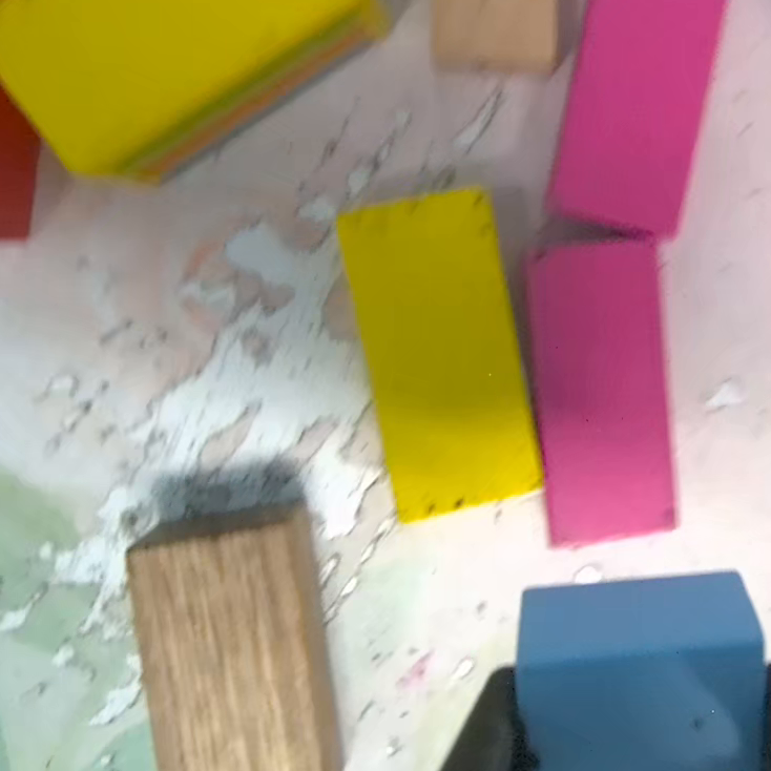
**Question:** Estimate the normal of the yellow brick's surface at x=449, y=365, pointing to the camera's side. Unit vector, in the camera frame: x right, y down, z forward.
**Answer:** [-0.13, 0.17, -0.98]

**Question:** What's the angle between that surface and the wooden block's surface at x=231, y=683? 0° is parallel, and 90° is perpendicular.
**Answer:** 3°.

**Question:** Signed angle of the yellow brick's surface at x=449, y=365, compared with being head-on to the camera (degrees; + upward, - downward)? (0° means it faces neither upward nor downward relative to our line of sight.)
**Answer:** -8

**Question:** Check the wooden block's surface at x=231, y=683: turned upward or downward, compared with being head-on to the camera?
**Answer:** Down.

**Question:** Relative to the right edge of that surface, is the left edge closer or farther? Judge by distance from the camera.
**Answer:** Farther.

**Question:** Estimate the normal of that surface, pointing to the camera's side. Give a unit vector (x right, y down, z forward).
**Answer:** [-0.17, 0.18, -0.97]

